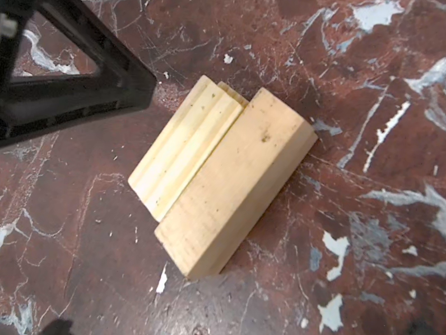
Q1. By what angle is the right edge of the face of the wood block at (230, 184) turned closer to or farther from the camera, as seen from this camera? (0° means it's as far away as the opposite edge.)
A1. Closer by 28°

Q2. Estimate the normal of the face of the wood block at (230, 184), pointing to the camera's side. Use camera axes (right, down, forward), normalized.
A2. x=-0.48, y=-0.23, z=-0.85

